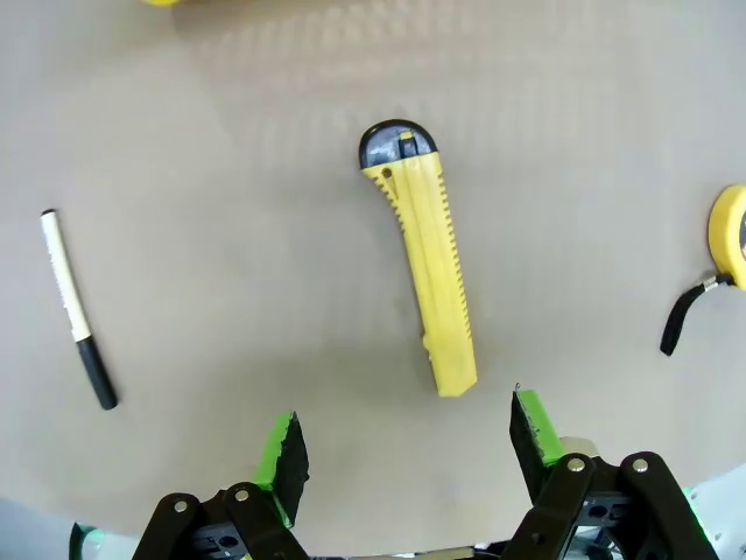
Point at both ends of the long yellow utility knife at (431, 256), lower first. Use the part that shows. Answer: (464, 394) and (394, 118)
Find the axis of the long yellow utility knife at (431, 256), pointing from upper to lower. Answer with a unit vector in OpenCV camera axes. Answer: (0.27, 0.94, 0.22)
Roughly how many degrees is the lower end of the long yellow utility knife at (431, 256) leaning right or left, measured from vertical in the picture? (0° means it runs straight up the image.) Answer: right by 14 degrees
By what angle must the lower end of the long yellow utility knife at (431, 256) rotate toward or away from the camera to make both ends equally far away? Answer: turn it toward the camera by 13 degrees
